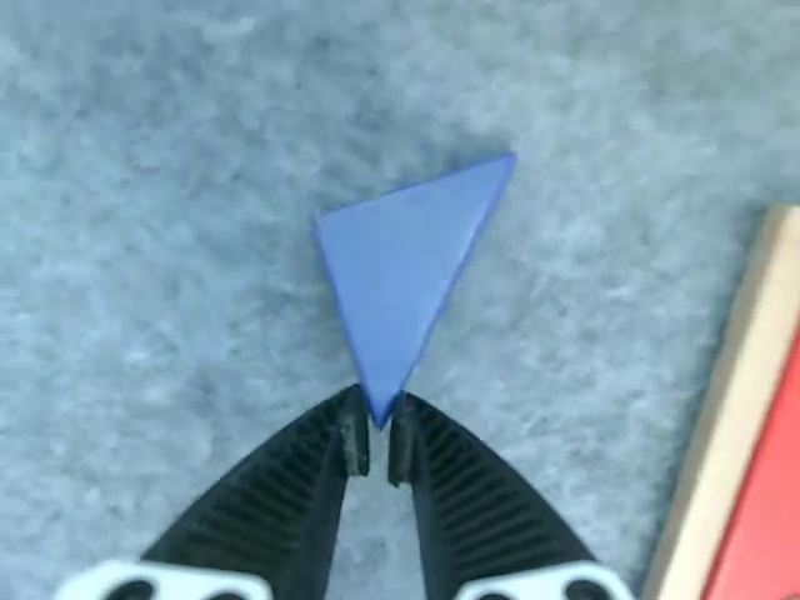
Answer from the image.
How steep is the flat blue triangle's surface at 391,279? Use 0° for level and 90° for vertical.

8°

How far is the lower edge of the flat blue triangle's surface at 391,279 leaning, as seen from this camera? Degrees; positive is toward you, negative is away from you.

-2

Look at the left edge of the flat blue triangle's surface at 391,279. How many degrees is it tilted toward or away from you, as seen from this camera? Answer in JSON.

{"direction": "away", "degrees": 5}

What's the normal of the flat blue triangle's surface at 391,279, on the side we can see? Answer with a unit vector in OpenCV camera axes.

(-0.08, 0.06, -1.00)

